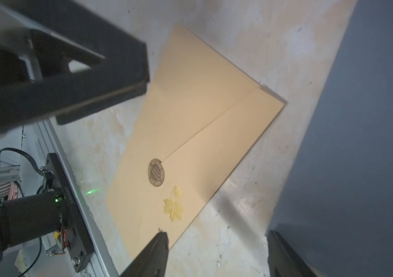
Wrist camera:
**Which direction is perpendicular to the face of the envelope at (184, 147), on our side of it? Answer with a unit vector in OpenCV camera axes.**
(-0.62, 0.03, -0.78)

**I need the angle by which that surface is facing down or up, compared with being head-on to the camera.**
Down by 6°

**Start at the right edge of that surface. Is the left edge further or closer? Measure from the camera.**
Further

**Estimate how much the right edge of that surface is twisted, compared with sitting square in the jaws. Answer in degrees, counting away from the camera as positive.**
-30

